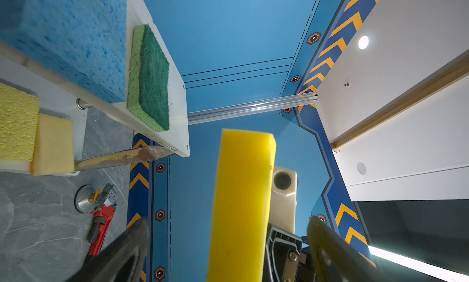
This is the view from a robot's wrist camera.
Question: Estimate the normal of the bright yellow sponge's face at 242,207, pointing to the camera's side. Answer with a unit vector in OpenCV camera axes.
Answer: [-0.06, -0.10, -0.99]

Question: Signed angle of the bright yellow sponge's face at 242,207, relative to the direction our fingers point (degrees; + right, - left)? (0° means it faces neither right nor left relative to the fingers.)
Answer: -8

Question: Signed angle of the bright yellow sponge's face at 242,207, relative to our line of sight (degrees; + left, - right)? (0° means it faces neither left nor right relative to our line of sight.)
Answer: 1

